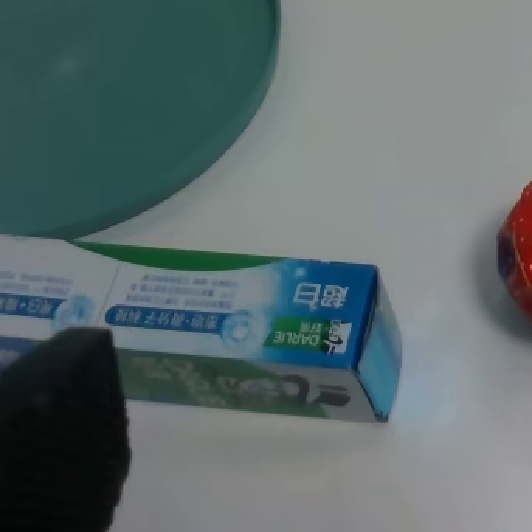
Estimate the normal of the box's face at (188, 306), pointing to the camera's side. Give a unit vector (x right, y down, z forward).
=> x=-0.26, y=-0.47, z=-0.85
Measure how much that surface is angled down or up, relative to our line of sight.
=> 27° up.
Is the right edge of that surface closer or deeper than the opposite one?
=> Closer.
